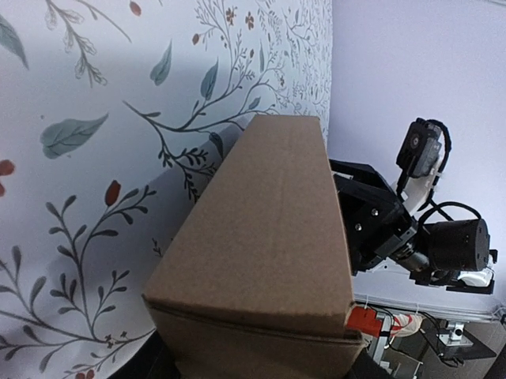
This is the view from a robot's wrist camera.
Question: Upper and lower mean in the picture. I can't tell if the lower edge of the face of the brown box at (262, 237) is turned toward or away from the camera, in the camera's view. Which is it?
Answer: Toward

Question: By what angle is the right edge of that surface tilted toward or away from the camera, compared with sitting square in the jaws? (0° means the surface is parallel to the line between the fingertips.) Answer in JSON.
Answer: {"direction": "toward", "degrees": 2}

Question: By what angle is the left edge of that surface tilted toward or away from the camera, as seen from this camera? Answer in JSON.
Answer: {"direction": "away", "degrees": 1}

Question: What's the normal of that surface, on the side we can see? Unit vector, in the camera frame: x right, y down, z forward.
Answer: [-0.04, -0.86, -0.51]

